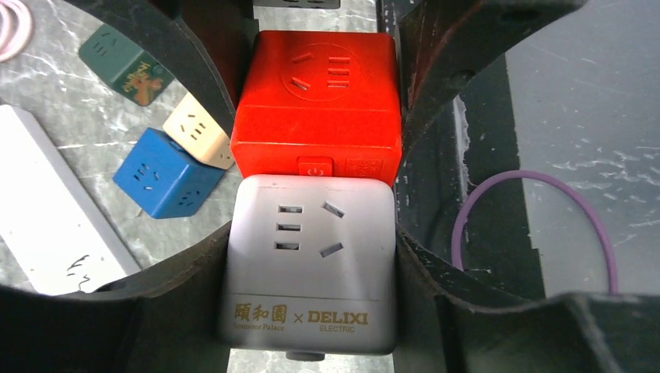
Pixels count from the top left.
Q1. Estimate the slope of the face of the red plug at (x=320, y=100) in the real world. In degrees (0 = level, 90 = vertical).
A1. 19 degrees

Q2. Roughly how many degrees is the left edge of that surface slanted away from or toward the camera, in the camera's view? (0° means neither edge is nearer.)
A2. Away by 2 degrees

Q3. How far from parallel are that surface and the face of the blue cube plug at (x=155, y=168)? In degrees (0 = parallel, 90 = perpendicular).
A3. 25 degrees

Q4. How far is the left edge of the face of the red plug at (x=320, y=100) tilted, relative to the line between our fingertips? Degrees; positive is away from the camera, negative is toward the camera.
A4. 0

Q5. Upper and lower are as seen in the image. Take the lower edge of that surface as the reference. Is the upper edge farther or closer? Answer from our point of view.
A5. Farther

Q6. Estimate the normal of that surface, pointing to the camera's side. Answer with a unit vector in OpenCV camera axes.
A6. (0.00, -0.45, -0.89)

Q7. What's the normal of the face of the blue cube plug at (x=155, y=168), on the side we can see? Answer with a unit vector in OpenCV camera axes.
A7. (-0.16, -0.05, -0.99)

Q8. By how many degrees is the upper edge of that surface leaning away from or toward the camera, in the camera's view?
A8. Away by 7 degrees

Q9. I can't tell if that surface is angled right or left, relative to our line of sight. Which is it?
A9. Left

